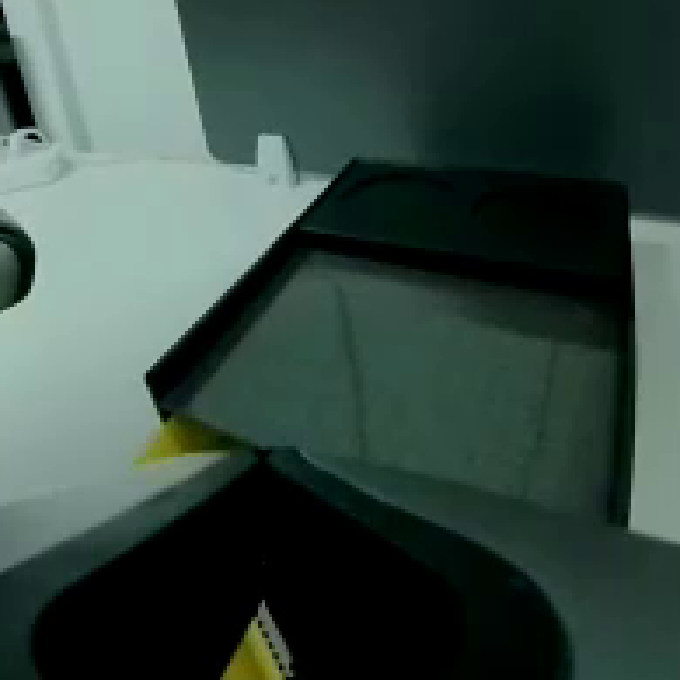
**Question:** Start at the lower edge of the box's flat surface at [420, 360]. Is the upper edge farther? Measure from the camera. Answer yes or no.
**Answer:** yes

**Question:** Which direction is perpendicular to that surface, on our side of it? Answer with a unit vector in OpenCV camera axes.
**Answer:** (-0.08, -0.72, -0.69)

